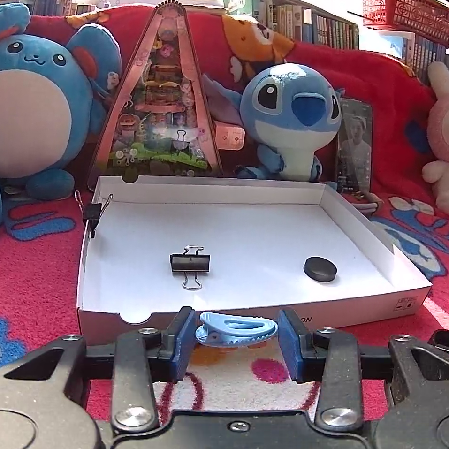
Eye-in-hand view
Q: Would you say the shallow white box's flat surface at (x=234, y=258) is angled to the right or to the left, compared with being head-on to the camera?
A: right
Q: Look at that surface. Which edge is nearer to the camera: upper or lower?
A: lower
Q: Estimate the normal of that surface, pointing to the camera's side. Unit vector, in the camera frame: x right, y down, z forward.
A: (0.15, -0.86, -0.49)
